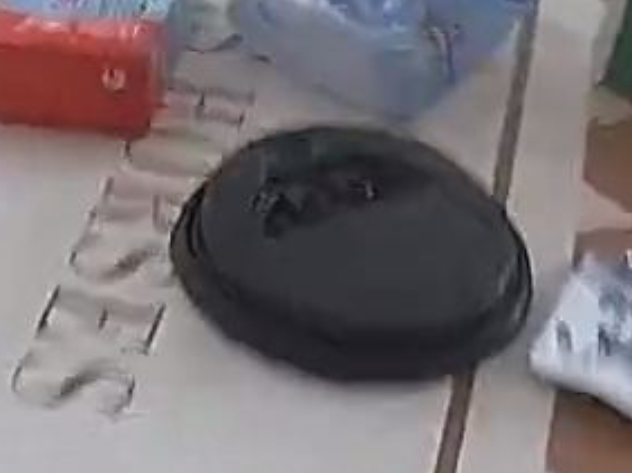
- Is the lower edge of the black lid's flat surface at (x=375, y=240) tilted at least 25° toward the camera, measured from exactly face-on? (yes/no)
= yes
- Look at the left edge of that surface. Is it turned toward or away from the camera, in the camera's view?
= toward
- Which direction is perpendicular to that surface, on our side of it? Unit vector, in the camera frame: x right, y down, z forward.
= (0.12, -0.72, -0.69)
